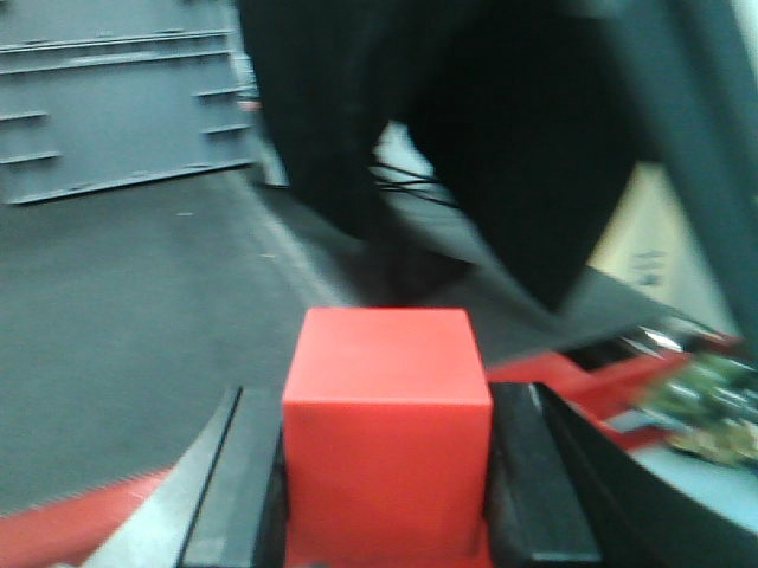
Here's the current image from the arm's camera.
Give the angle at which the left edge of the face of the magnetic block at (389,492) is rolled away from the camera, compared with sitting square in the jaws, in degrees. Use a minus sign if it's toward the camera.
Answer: 1
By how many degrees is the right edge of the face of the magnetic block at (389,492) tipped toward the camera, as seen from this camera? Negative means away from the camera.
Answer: 0
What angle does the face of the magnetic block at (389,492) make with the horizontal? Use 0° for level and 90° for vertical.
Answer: 83 degrees
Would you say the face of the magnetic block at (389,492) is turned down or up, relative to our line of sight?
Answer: down
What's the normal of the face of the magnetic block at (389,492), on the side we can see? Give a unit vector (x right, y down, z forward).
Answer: (-0.01, 0.36, -0.93)
